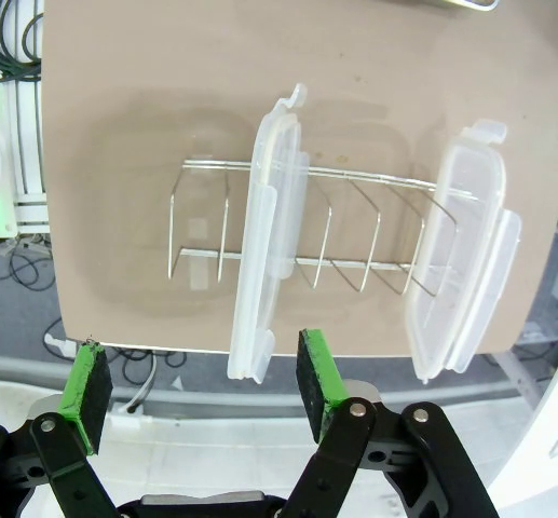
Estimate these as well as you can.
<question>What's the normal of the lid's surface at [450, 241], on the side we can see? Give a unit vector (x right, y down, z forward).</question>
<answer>(-0.98, -0.18, 0.01)</answer>
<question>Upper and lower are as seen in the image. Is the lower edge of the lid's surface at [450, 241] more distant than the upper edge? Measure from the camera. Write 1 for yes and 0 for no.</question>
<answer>0</answer>
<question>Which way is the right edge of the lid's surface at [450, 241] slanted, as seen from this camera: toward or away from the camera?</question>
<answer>Toward the camera.</answer>
